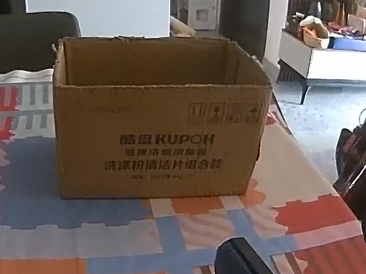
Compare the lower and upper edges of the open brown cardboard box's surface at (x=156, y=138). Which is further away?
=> Lower
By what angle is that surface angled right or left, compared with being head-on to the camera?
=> Right by 9 degrees
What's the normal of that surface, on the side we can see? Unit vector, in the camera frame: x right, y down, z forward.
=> x=0.18, y=0.57, z=-0.80
